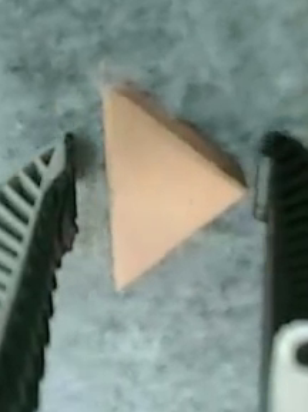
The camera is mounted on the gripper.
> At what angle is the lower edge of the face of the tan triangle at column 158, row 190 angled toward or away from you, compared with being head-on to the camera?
away from me by 36 degrees
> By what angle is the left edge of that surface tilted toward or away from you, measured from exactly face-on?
0 degrees
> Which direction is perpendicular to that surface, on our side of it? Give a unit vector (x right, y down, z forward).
x=-0.01, y=0.61, z=-0.80
